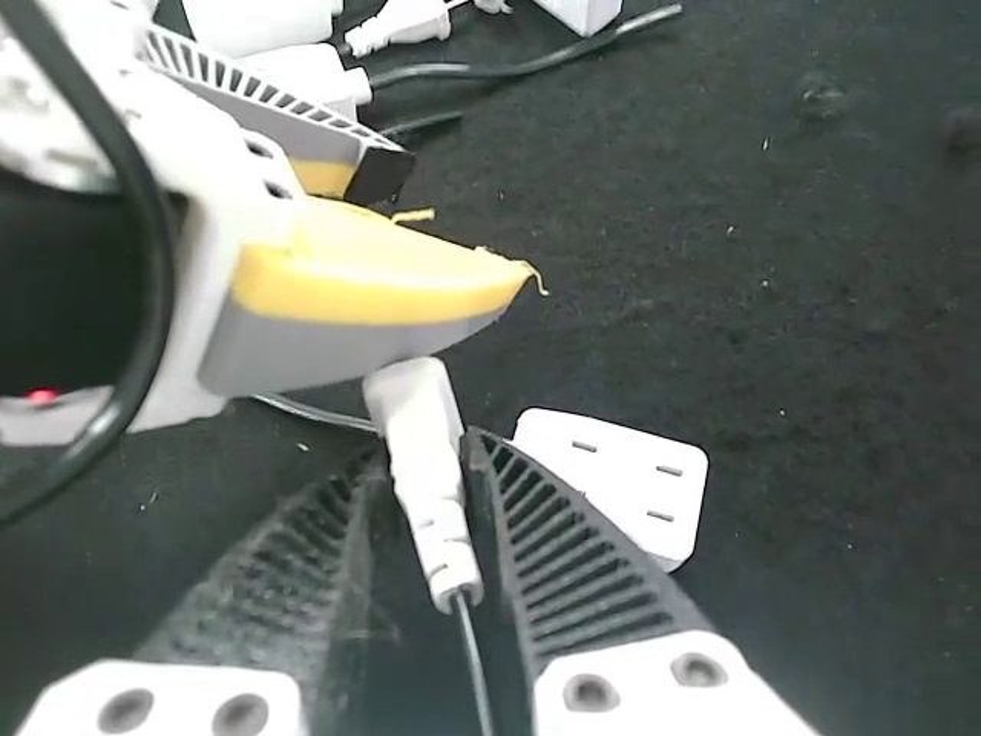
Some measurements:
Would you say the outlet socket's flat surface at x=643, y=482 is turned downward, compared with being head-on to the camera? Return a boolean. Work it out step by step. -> Normal (right, down, forward): (0.02, -0.48, -0.88)
Result: False
